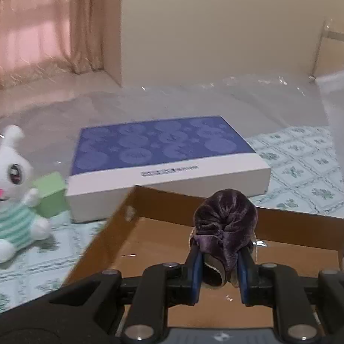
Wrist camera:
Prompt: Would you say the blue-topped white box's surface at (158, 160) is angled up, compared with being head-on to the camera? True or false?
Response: true

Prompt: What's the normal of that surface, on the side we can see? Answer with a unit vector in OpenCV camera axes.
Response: (-0.03, -0.85, -0.53)

